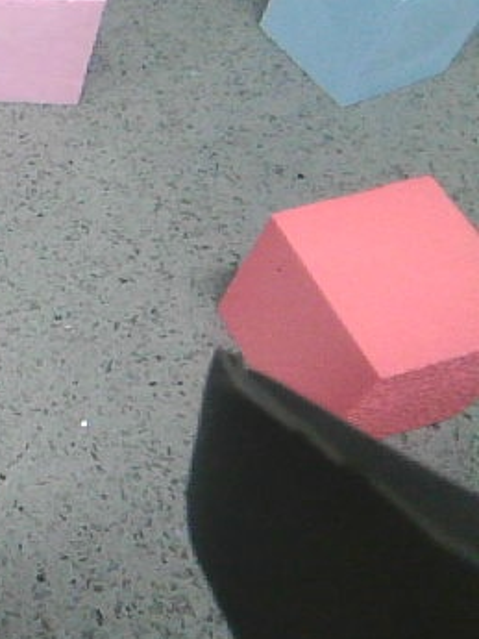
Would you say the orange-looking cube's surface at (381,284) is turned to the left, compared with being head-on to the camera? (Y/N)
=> N
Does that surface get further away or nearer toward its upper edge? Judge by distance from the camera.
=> further away
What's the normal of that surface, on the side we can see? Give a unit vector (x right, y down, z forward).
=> [0.29, -0.48, -0.83]
